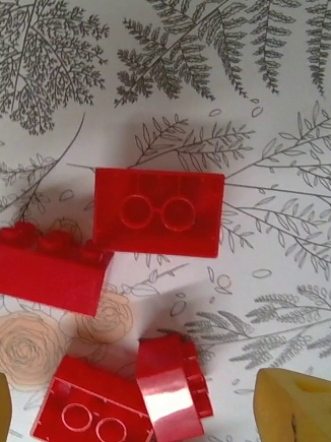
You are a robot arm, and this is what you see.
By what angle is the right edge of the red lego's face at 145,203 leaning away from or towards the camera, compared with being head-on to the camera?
Towards the camera by 3°

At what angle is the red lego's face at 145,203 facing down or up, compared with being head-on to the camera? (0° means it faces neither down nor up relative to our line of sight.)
Down by 2°

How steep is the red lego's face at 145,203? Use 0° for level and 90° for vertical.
3°

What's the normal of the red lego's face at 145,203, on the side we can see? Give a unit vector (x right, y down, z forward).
(0.00, 0.08, -1.00)

